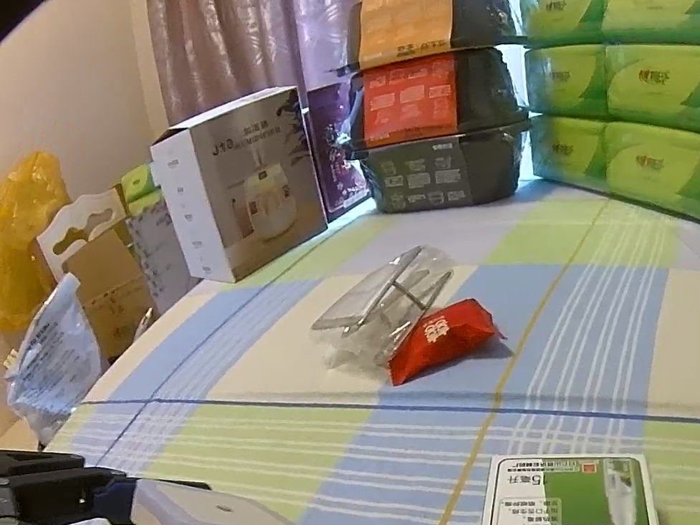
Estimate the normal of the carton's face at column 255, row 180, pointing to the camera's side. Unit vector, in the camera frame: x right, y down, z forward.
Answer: x=0.61, y=0.10, z=-0.78
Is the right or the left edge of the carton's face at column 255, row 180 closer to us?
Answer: the left edge
